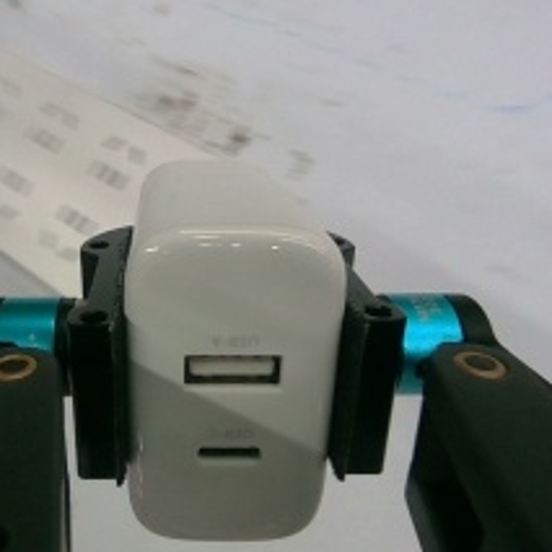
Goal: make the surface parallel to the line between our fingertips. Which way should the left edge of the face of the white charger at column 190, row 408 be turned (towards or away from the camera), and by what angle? turn it 1 deg towards the camera
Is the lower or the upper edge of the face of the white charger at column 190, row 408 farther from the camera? the lower edge
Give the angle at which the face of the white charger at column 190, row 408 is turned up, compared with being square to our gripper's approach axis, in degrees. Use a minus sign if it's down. 0
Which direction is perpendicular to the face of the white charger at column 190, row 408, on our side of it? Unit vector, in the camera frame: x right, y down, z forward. (0.19, 0.37, -0.91)
